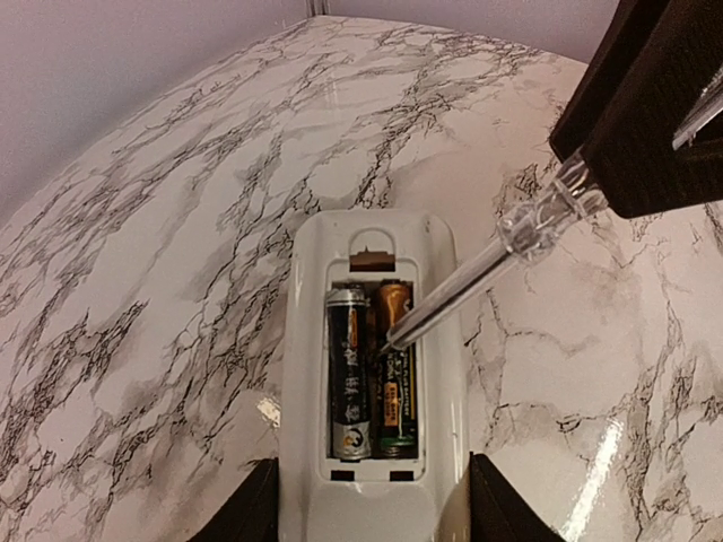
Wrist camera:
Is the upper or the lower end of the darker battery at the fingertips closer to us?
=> lower
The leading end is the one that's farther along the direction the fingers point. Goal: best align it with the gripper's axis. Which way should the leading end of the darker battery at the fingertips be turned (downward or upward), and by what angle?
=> turn it 43° down
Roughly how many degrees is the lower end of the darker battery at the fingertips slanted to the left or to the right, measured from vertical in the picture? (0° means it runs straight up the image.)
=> 2° right
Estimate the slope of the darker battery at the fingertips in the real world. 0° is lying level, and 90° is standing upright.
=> 13°
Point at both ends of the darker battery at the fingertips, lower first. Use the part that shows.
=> (351,460) and (345,285)
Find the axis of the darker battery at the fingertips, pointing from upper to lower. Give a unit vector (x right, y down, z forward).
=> x=0.04, y=0.91, z=-0.41
